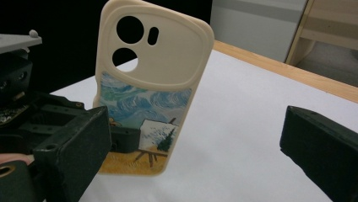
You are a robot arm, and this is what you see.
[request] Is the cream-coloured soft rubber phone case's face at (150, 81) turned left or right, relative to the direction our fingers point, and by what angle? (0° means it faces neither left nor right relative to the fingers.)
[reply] 9 degrees right
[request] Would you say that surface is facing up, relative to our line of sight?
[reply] no
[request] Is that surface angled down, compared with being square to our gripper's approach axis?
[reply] yes
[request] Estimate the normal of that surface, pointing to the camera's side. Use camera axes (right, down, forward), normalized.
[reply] (0.15, 0.51, -0.85)
